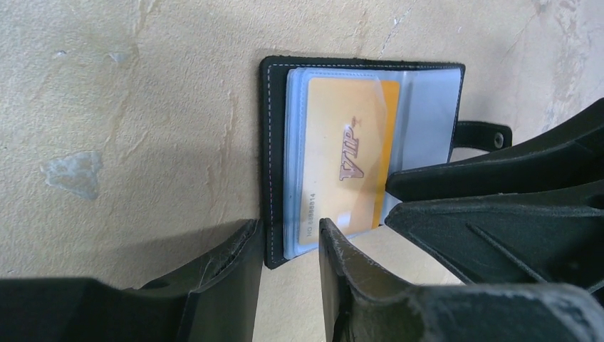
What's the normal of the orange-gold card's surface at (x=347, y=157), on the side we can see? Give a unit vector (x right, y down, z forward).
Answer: x=0.53, y=0.30, z=-0.79
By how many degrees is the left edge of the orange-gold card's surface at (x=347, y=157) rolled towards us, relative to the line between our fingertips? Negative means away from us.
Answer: 32
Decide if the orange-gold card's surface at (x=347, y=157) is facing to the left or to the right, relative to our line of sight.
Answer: right
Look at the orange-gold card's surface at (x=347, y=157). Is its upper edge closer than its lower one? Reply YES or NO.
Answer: YES
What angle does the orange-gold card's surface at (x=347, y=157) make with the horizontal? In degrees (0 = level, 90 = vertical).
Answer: 2°
